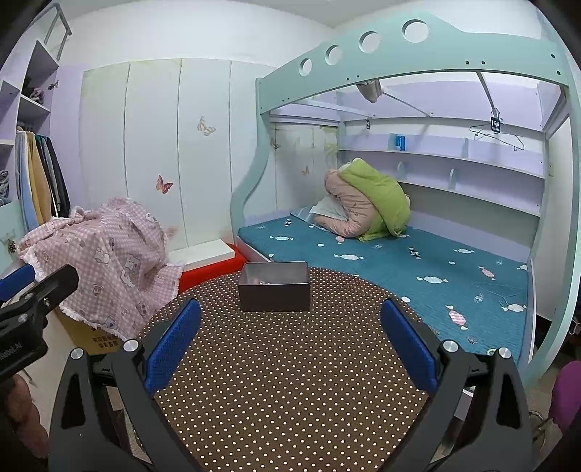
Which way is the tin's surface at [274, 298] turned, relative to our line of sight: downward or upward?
Down.
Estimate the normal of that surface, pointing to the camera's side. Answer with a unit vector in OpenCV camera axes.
(0.01, 0.35, -0.94)
